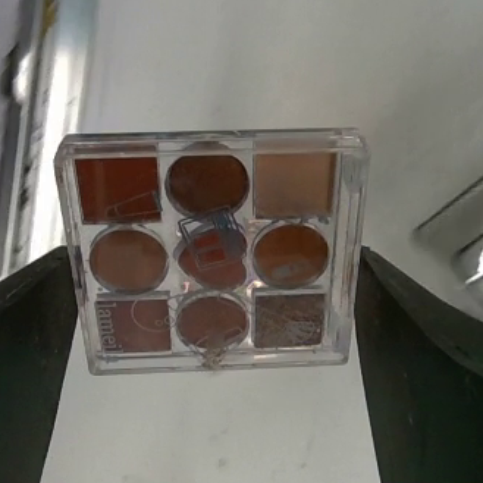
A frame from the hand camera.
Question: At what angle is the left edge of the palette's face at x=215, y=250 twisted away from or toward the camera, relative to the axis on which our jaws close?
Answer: 4 degrees toward the camera.

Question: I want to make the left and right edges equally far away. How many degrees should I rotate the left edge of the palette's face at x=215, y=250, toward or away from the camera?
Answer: Turn it 1 degree away from the camera.

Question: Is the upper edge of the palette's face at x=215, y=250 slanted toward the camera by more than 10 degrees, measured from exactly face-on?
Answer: Yes.

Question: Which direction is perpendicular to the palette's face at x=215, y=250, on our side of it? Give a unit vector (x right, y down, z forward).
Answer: (0.06, 0.45, -0.89)

